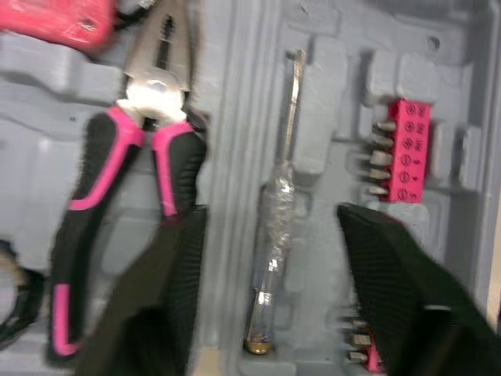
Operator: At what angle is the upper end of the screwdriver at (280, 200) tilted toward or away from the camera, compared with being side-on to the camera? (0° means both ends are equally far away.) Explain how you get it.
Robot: Ends: upper (299, 50); lower (260, 354)
Axis, lower to upper (right, down, forward): (0.13, -0.99, 0.03)
Result: 0°.
